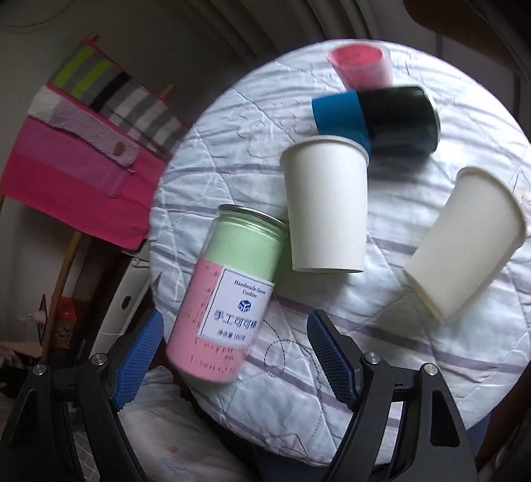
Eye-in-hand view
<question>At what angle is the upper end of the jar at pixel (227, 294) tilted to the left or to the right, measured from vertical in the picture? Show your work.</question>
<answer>Ends: upper (253, 209); lower (201, 379)
Result: Right by 17 deg.</answer>
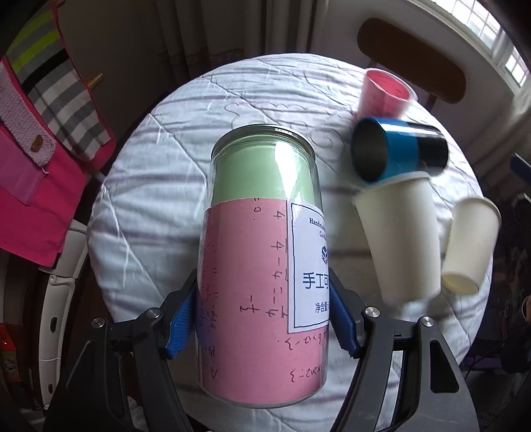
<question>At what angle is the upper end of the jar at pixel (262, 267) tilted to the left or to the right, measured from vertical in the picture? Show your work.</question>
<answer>Ends: upper (265, 124); lower (259, 407)
Result: Right by 1 deg.</answer>
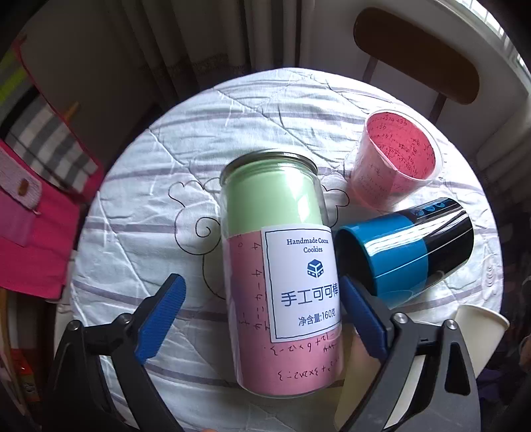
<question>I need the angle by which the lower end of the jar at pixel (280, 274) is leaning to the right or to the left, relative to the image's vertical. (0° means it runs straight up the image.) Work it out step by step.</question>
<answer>Ends: lower (289, 396); upper (267, 150)
Result: Right by 5 deg.</answer>
